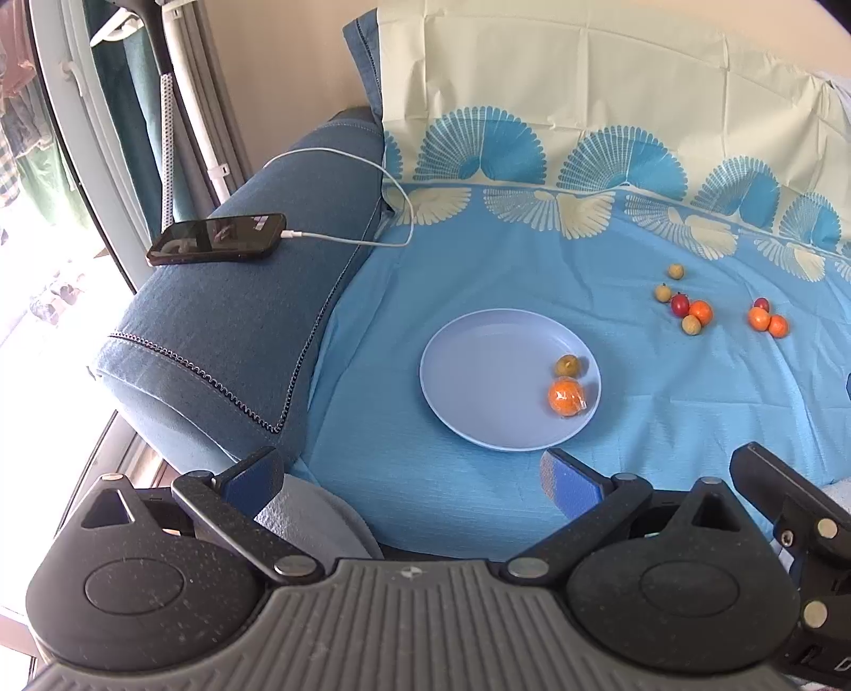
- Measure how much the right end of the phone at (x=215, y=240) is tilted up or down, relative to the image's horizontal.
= up by 5°
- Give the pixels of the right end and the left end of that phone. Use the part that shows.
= (x=286, y=235) and (x=145, y=248)
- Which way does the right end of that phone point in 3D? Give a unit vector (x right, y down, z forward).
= (1.00, 0.01, 0.08)
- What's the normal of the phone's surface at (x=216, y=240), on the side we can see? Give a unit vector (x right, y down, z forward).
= (0.06, -0.65, -0.76)
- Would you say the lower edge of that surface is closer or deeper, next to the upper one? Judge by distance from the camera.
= closer
